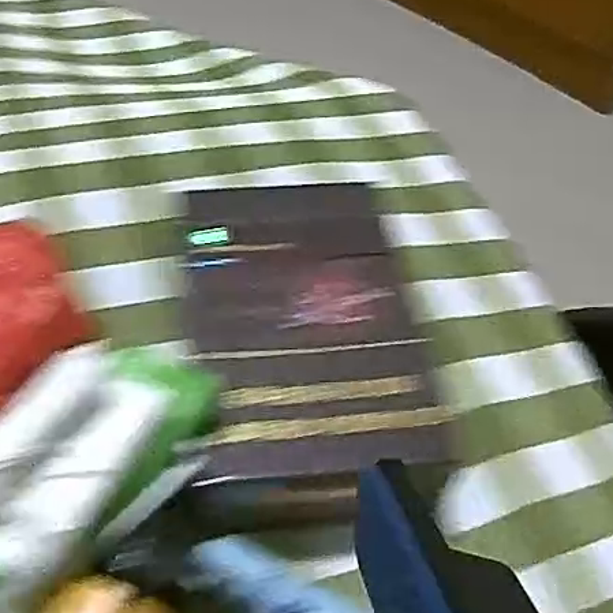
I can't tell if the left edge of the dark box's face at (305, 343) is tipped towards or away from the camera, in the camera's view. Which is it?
Towards.

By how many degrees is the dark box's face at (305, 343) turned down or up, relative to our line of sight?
Up by 39 degrees.

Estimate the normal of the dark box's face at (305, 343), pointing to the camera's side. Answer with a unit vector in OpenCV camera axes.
[0.11, -0.66, -0.74]

